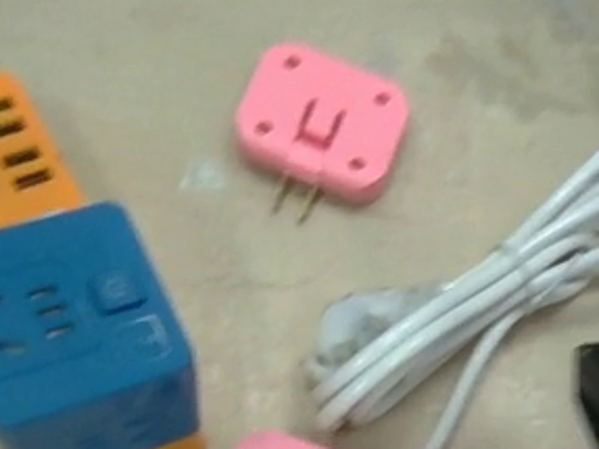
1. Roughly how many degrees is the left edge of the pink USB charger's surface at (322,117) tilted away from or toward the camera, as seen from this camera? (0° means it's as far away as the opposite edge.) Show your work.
Normal (right, down, forward): [0.05, -0.48, -0.87]
Result: toward by 6°
